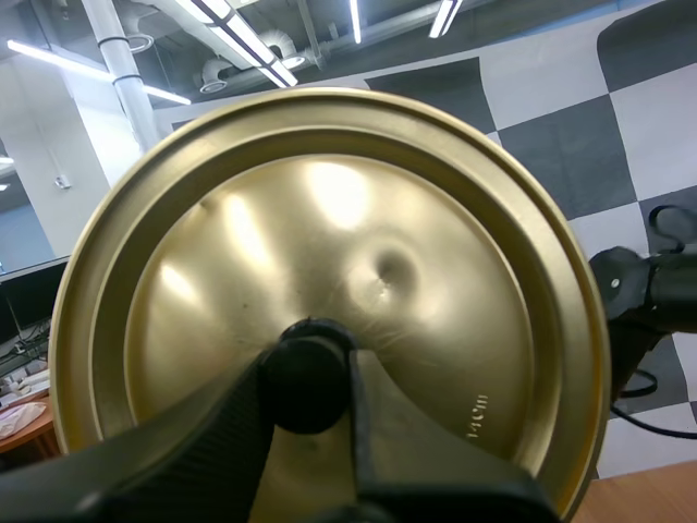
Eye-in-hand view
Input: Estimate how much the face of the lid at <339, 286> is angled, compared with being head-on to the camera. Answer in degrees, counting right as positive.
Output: -5
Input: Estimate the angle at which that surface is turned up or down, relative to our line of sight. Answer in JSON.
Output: {"direction": "up", "degrees": 2}
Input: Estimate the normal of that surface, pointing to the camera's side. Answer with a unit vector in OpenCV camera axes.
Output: [-0.06, -0.09, -0.99]
